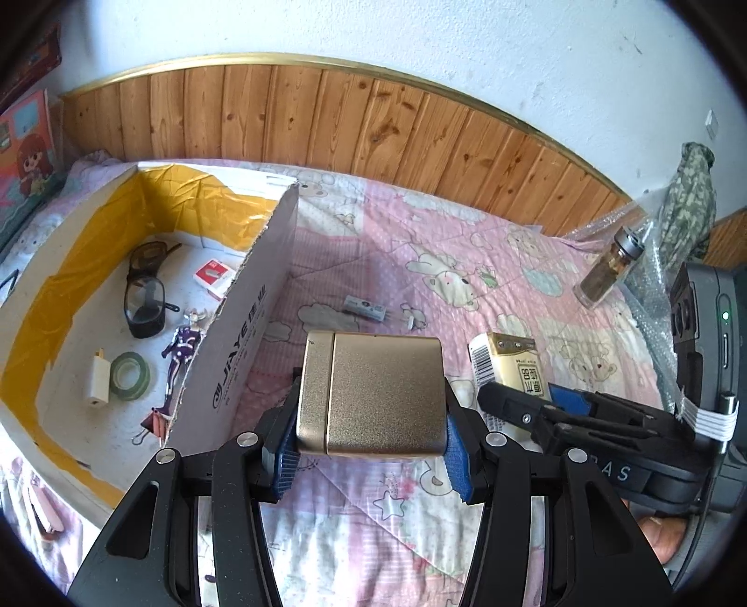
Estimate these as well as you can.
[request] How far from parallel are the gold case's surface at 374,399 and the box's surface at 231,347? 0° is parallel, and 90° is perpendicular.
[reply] 82°
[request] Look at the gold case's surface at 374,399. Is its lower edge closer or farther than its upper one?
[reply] Closer
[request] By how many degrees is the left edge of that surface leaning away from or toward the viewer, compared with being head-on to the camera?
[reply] 6° toward the viewer
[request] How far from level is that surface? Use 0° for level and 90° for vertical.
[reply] 11°
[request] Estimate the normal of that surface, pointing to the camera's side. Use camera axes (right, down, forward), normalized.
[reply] x=0.11, y=-0.54, z=-0.84
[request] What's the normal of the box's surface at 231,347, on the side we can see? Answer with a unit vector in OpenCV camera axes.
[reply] x=0.96, y=0.24, z=0.13
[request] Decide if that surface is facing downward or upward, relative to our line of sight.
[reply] Downward
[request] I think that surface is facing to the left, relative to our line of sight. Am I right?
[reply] No
